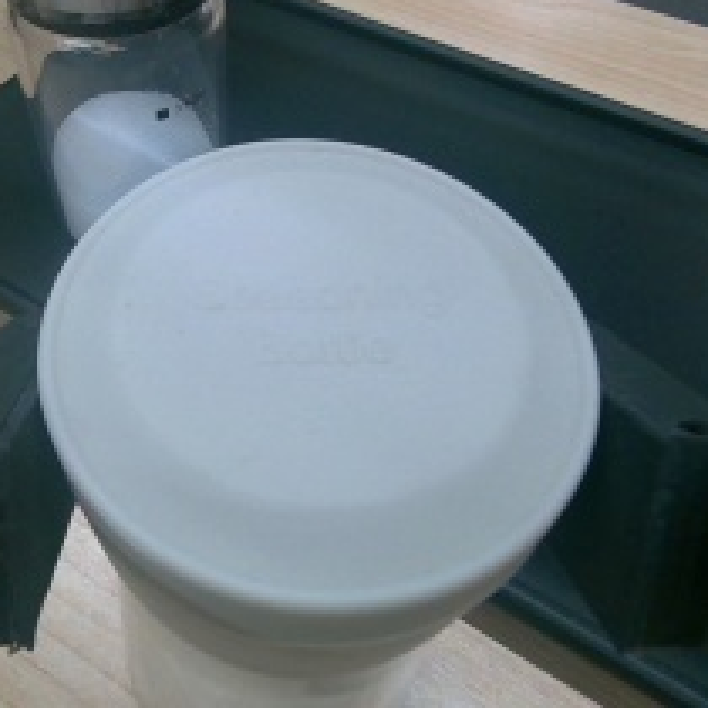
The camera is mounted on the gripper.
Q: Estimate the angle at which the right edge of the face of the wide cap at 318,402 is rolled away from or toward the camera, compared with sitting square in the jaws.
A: 0°
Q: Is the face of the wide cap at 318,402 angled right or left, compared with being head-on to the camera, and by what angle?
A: 7° right
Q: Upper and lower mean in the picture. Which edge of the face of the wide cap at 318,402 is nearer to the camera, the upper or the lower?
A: lower
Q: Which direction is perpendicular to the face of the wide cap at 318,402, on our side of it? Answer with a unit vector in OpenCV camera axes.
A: [0.15, -0.52, -0.84]
